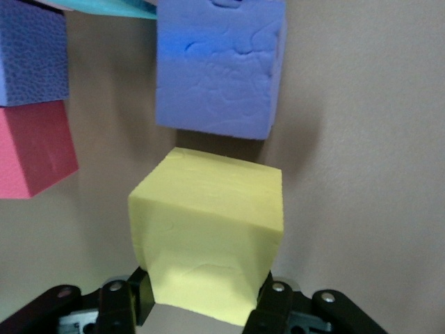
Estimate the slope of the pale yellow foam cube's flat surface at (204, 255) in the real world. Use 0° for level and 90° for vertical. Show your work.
Normal (right, down, forward): x=-0.19, y=0.43, z=-0.88
Up: x=-0.24, y=0.30, z=-0.92
Result: 8 degrees.
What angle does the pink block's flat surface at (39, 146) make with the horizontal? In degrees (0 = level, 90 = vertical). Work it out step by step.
Normal (right, down, forward): x=1.00, y=-0.02, z=-0.06
Up: x=-0.24, y=0.30, z=-0.92
Result: 79 degrees.
